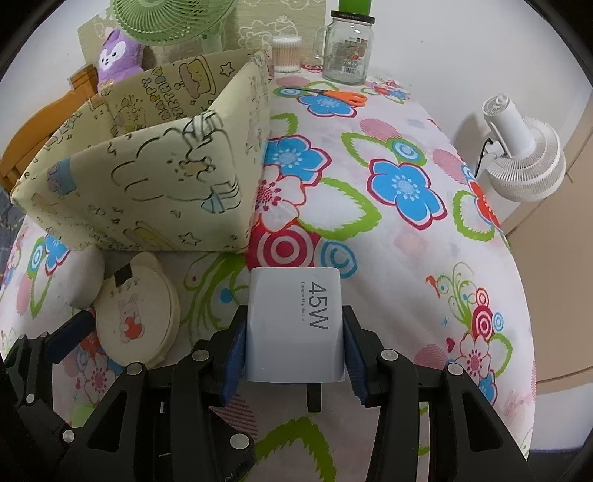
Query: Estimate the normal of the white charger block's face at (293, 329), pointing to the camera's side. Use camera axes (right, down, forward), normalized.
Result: [-0.02, -0.49, -0.87]
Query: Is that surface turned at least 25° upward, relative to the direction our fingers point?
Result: yes
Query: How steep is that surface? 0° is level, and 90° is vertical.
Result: 3°
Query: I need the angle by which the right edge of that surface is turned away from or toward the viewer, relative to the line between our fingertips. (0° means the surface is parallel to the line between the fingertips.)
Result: toward by 2°
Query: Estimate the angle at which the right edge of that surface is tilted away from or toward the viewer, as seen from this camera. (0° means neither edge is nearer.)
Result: toward by 2°
